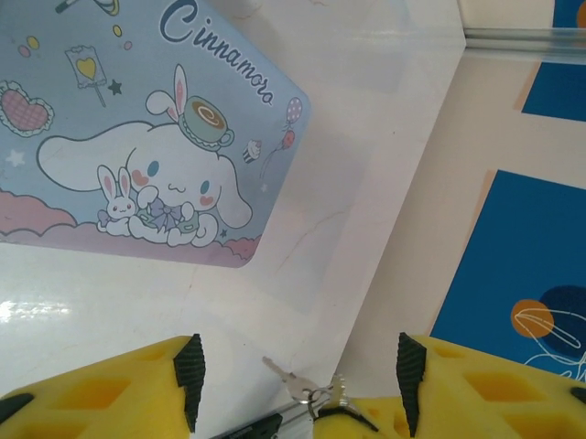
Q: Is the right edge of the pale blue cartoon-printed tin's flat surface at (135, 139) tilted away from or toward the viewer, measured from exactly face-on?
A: away from the viewer
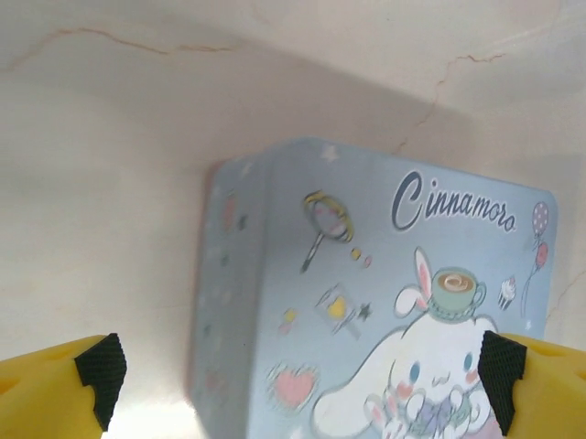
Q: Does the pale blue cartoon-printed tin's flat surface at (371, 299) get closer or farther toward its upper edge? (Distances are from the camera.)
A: closer
